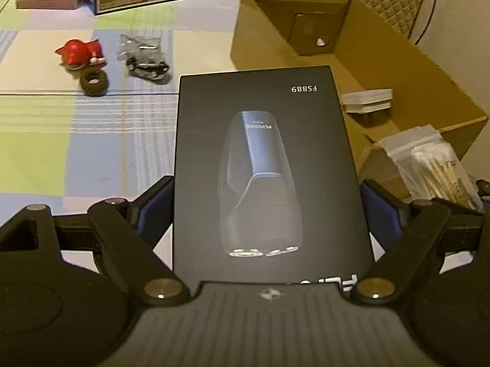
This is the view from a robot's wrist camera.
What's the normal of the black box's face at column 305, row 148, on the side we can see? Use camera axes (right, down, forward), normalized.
(-0.01, -0.45, -0.89)

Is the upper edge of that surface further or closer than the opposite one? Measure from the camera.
Further.

